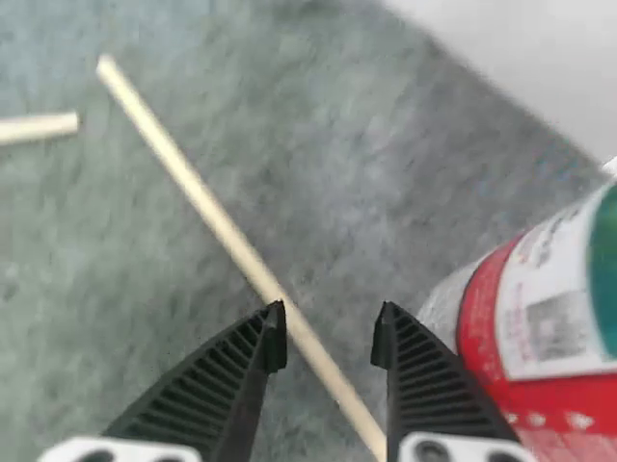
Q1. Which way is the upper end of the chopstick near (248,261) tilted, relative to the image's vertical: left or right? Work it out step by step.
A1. Ends: upper (98,57); lower (391,456)
Result: Left

